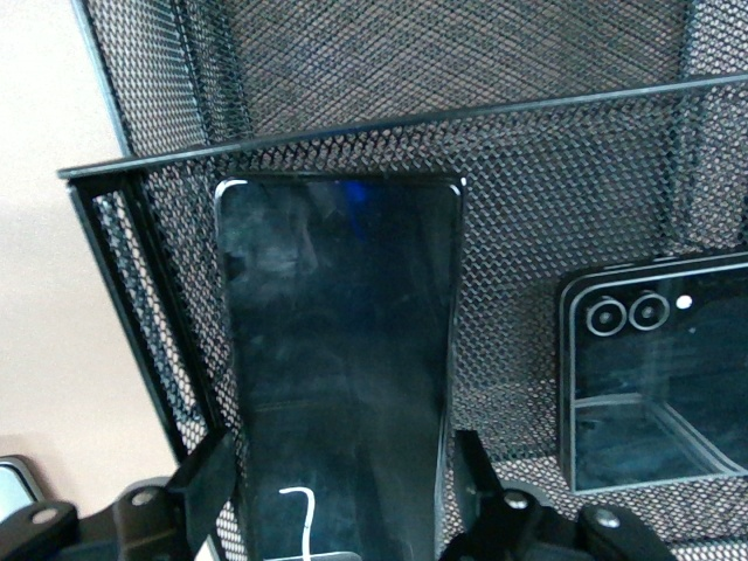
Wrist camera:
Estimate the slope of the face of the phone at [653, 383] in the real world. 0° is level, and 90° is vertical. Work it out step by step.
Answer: Normal (right, down, forward): x=-0.01, y=0.34, z=-0.94
Up: x=0.01, y=0.36, z=-0.93
Result: 2 deg.
